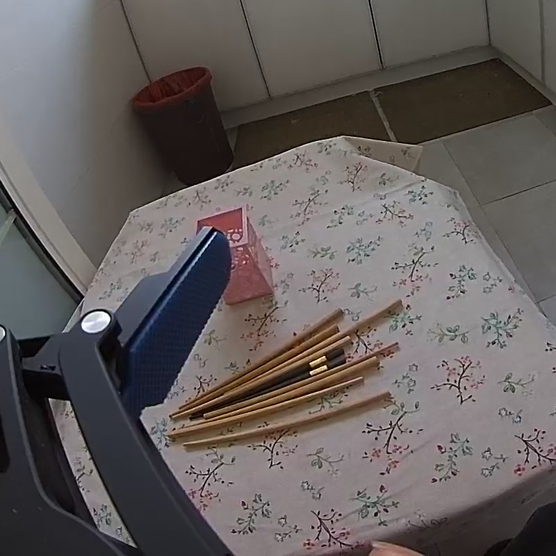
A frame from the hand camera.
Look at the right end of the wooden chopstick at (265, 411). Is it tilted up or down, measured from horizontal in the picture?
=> up
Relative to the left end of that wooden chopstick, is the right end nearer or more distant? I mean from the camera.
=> nearer
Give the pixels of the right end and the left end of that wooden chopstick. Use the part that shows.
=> (363, 376) and (165, 435)
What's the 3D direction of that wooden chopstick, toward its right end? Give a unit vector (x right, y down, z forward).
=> [0.93, -0.36, -0.12]
